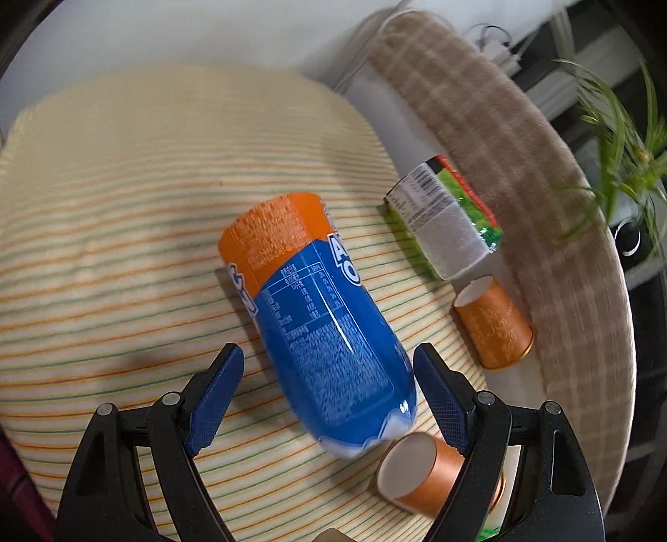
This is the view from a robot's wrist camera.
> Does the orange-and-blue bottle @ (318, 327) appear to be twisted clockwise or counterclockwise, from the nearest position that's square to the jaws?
counterclockwise
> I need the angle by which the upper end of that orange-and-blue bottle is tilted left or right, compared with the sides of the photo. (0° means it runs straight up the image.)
28 degrees left
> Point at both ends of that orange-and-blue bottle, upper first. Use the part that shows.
(257, 204) and (384, 445)
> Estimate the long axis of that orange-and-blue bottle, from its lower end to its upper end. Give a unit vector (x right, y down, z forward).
(-0.47, -0.86, 0.19)
